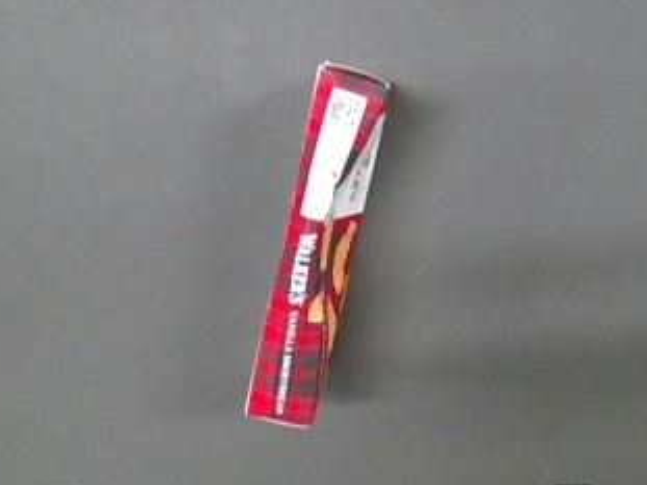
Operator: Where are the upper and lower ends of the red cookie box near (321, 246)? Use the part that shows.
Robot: (359, 70) and (282, 424)
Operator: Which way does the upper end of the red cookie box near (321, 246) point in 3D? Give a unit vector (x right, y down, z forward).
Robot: (0.21, -0.95, -0.23)
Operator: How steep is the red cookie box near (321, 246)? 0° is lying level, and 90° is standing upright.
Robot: 1°
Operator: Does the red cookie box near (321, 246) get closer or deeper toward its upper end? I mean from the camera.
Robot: closer
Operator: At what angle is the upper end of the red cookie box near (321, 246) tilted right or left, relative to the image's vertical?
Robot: 12° right
